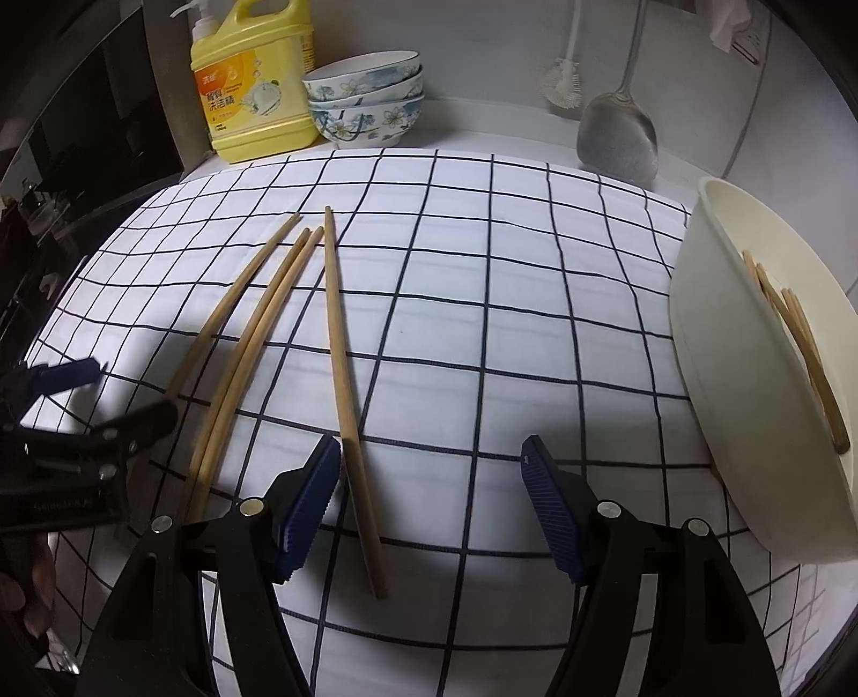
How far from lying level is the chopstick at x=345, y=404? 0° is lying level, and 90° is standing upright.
0°
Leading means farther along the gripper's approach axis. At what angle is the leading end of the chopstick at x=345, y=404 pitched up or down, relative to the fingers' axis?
Up by 44°
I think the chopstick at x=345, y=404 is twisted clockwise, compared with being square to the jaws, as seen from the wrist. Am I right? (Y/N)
N
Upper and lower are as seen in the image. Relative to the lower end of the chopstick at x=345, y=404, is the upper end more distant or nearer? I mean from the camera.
More distant
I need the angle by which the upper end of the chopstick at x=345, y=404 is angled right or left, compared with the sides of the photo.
Left by 8°
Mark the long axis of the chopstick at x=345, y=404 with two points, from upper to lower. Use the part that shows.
x=328, y=207 and x=384, y=598
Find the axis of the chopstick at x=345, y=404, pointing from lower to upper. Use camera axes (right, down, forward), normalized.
[-0.24, -0.81, 0.54]
